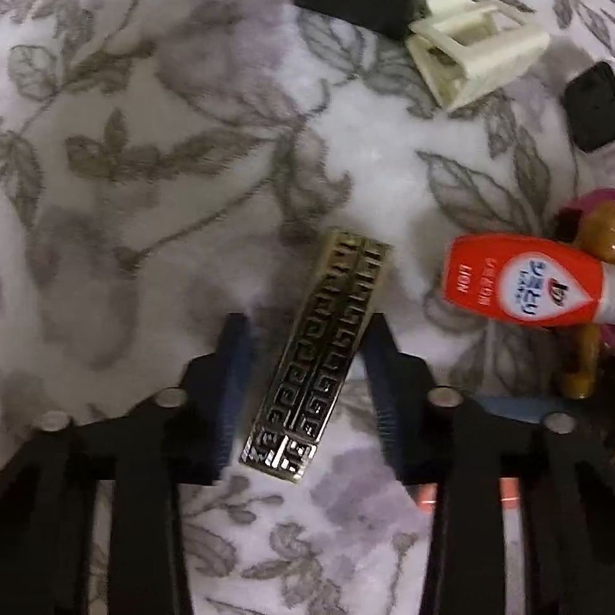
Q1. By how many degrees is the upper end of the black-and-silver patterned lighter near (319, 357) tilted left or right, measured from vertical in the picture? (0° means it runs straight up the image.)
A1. 22 deg right

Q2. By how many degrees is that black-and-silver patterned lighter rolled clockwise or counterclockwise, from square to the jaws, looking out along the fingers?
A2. 23 deg clockwise

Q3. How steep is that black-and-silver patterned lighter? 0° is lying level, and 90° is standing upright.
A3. 2 deg

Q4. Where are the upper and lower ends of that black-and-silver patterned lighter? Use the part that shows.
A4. (364, 236) and (270, 474)

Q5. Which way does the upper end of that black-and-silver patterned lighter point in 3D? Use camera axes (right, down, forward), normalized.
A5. (0.35, -0.93, -0.02)

